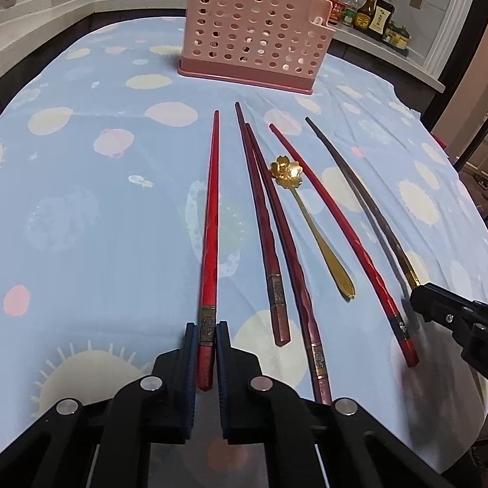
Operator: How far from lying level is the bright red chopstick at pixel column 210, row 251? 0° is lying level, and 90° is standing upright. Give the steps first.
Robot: Ends: upper column 216, row 111; lower column 203, row 391
Axis, lower to upper (right, down, forward): [-0.03, -0.81, 0.58]
Up: [0.24, -0.54, -0.81]
Result: 2°.
